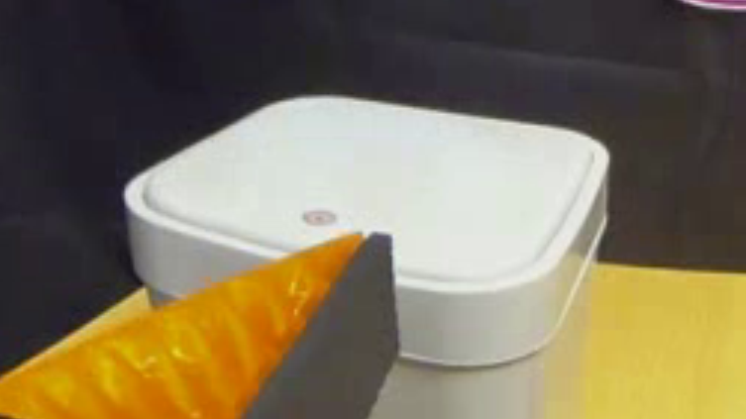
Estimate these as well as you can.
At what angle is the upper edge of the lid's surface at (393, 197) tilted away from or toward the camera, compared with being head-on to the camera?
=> 63° away
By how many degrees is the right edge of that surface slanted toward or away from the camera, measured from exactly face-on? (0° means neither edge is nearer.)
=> 1° toward
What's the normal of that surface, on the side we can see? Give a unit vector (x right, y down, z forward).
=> x=-0.01, y=-0.88, z=-0.47
